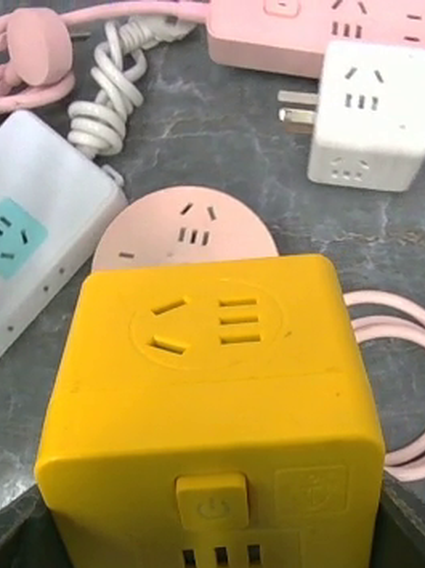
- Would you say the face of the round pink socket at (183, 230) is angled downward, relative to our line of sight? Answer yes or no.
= no
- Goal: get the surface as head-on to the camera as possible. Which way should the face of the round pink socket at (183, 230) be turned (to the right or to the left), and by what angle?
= turn it 7° right
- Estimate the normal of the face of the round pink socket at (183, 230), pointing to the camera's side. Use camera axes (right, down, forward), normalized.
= (-0.08, -0.27, -0.96)
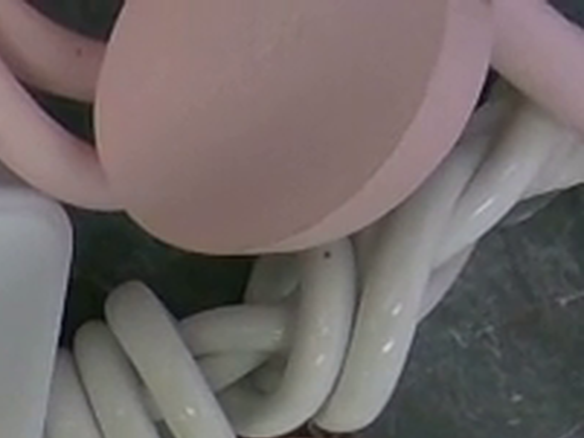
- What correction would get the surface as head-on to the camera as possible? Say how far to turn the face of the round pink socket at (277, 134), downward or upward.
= turn it 3° down
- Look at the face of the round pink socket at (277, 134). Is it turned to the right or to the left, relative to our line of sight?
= left
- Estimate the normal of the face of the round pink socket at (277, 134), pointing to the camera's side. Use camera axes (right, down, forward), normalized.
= (-0.36, -0.01, -0.93)
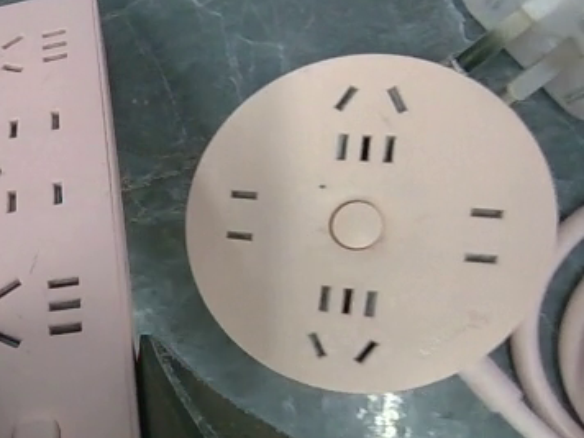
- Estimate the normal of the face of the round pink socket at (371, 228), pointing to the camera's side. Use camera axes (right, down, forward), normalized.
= (0.02, -0.04, -1.00)
